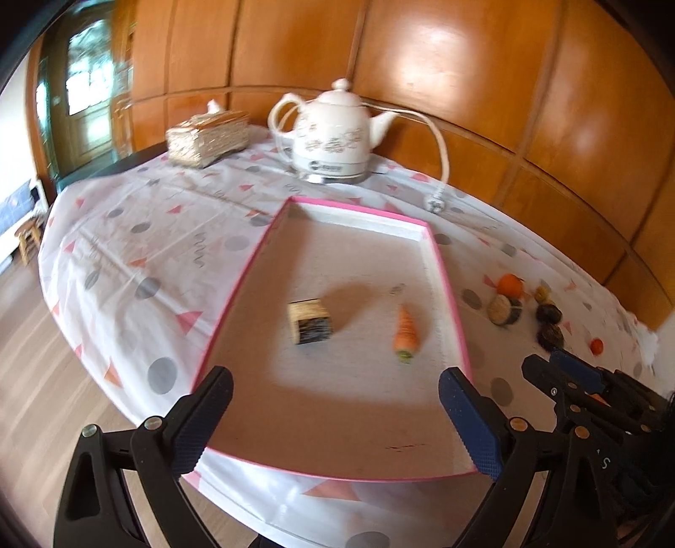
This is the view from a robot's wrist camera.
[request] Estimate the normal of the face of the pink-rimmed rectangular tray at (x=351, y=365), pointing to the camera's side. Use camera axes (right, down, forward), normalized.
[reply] [0.15, -0.73, -0.66]
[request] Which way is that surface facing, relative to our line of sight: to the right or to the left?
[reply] to the right
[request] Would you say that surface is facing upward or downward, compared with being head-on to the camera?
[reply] upward
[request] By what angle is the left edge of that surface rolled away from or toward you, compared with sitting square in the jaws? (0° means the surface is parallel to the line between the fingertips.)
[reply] 8° toward me
